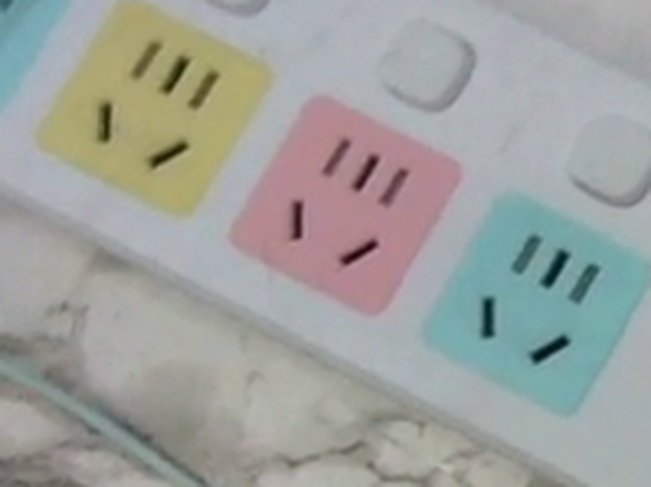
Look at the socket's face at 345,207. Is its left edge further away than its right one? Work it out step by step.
Normal (right, down, forward): x=-0.45, y=-0.27, z=-0.85
Result: Yes.
